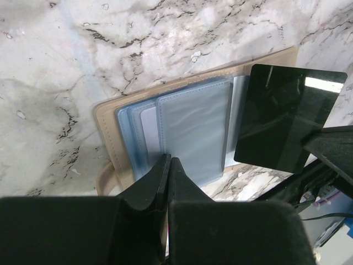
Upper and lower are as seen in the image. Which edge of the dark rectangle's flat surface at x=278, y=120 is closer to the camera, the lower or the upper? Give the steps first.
Normal (right, down, forward): (-0.30, 0.50, -0.81)
Result: The upper edge

